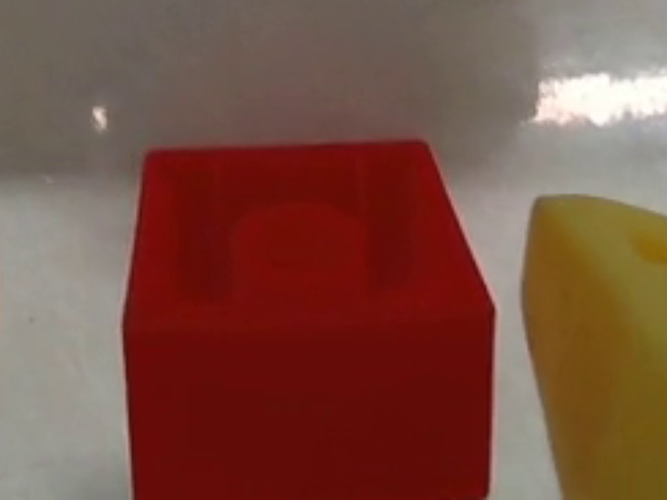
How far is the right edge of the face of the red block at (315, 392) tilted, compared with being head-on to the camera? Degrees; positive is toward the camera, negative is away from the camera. -3
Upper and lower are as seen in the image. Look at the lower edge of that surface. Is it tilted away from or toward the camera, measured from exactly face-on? Away from the camera
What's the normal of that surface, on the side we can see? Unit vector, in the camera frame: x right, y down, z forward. (0.06, 0.45, -0.89)
